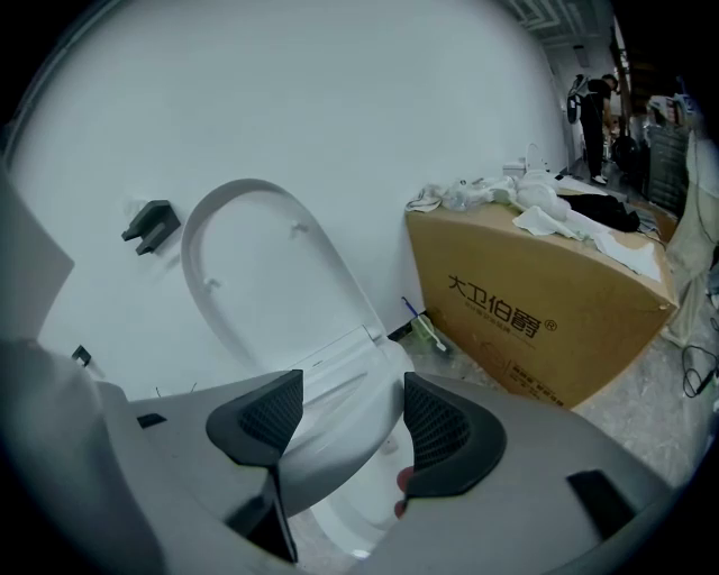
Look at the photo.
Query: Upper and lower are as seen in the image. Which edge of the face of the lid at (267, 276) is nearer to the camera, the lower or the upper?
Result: upper
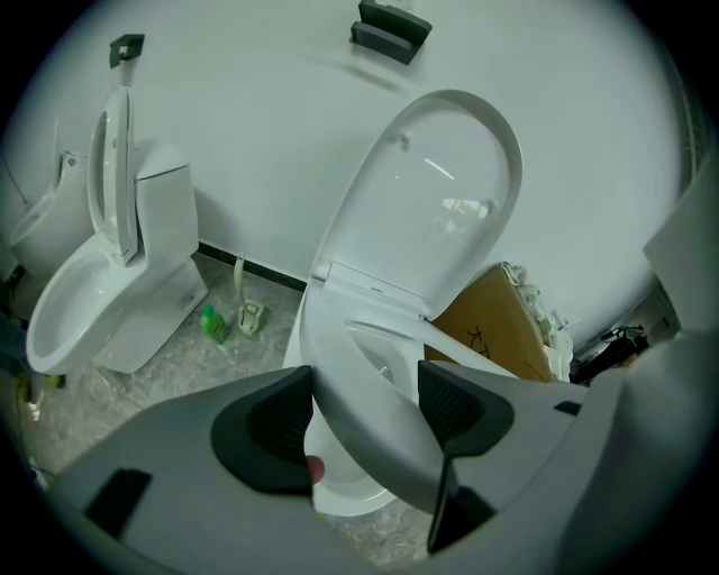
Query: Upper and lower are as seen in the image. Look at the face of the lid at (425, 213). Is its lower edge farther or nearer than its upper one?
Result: farther
